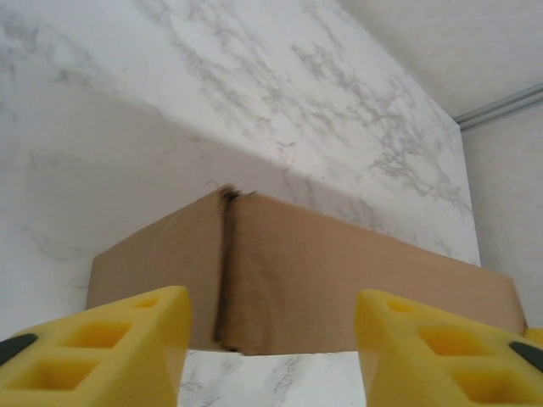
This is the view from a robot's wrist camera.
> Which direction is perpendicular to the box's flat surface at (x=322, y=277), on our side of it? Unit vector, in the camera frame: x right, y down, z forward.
(0.64, -0.27, -0.72)
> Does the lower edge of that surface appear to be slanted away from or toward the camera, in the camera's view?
Toward the camera
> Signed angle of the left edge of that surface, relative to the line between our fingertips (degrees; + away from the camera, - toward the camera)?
-41
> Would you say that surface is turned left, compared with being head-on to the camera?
No
